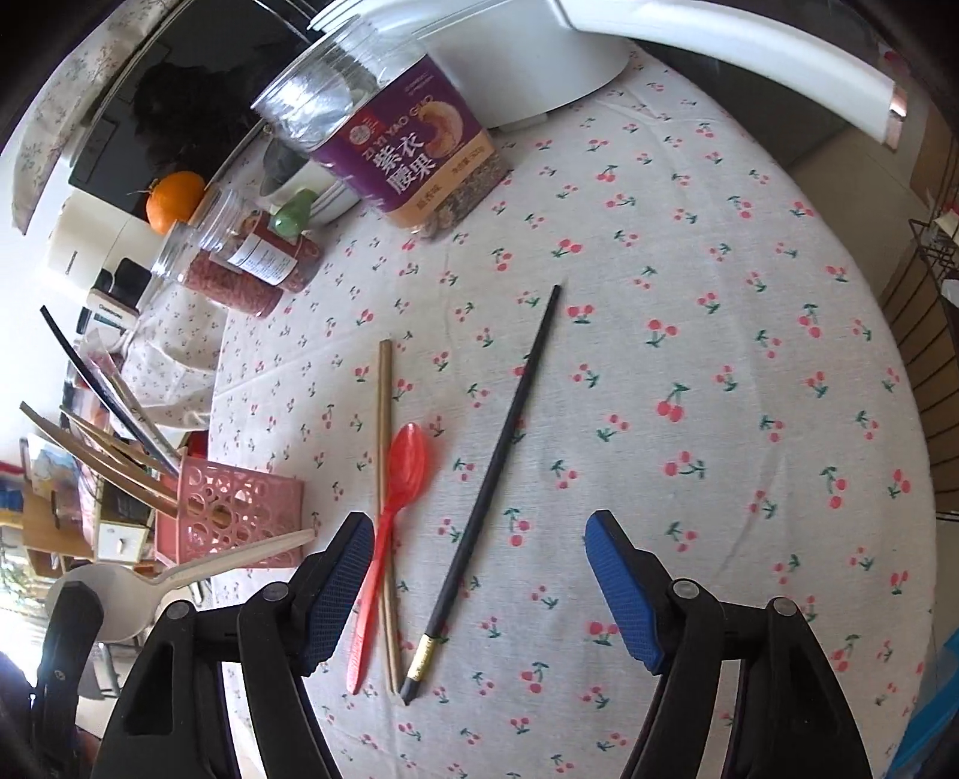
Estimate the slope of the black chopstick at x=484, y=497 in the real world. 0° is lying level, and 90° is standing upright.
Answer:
1°.
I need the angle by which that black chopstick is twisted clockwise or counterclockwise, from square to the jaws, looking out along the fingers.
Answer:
21° CW.
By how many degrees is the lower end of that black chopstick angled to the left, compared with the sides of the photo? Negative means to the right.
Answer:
20
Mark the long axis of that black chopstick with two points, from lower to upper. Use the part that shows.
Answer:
x=404, y=703 and x=559, y=285
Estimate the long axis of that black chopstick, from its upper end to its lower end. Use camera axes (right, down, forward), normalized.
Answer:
x=-0.34, y=0.93, z=-0.16
